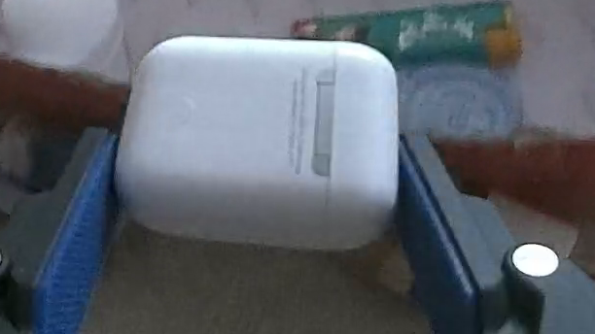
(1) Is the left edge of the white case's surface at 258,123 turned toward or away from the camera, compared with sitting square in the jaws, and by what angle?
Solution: Away by 5°.
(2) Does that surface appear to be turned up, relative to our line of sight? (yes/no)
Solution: Yes.
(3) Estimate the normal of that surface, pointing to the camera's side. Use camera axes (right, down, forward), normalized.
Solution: (-0.01, -0.32, -0.95)
